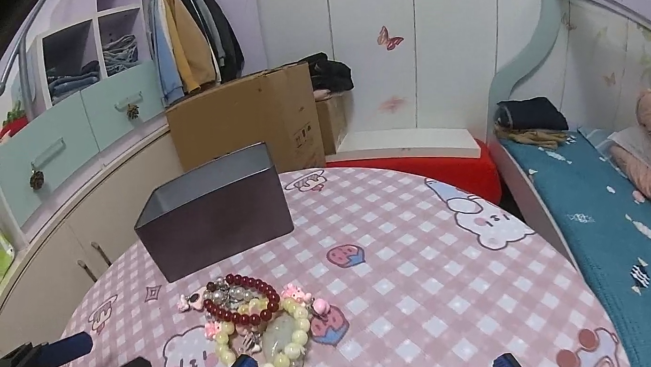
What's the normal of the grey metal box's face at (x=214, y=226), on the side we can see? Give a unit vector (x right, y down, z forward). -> x=0.28, y=0.37, z=-0.88
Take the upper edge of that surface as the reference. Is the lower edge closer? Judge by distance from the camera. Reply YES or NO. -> NO
